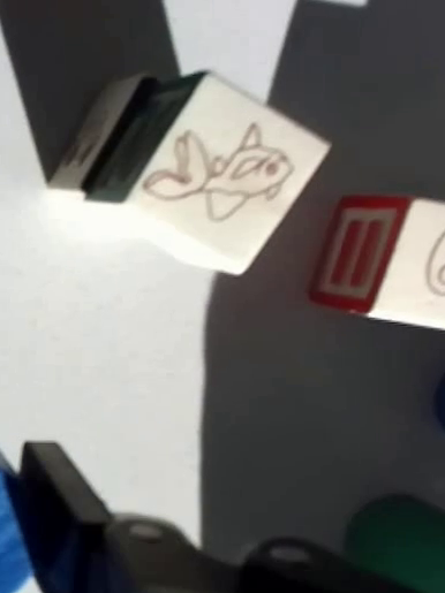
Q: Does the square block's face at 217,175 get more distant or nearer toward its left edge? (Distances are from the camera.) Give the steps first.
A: Normal (right, down, forward): x=0.41, y=0.14, z=-0.90
Result: nearer
